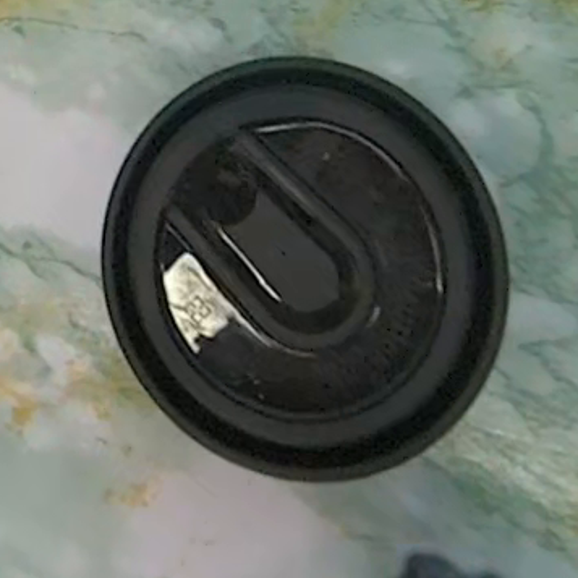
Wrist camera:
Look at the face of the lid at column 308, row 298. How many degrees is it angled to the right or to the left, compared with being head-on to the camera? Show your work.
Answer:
Normal (right, down, forward): x=0.00, y=0.07, z=-1.00
Result: 1° to the right.
